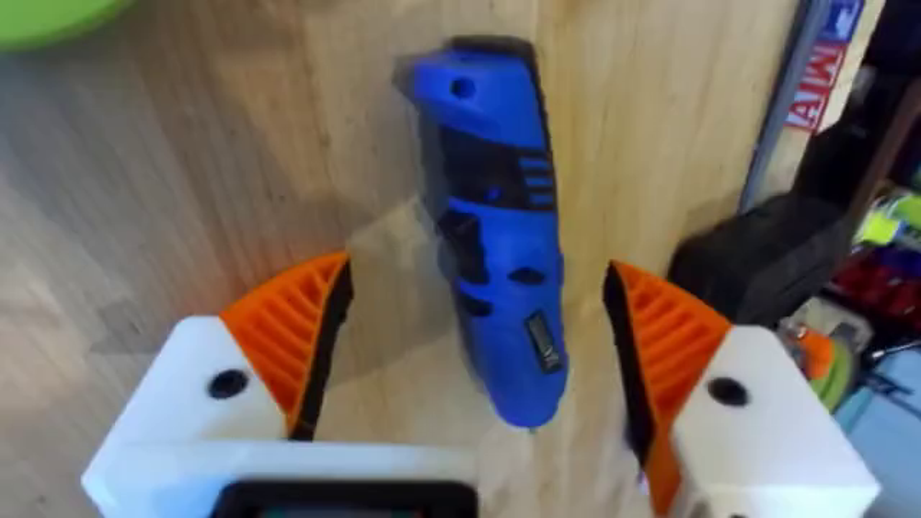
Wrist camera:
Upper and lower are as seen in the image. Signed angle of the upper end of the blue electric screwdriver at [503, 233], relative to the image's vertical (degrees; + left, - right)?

8

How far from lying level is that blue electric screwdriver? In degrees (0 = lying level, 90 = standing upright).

3°

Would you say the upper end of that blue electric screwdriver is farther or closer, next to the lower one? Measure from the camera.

Closer

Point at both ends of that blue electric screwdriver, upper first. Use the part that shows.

[473, 35] and [532, 428]

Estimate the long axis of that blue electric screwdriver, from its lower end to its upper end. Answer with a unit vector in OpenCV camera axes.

[-0.17, -0.78, -0.61]

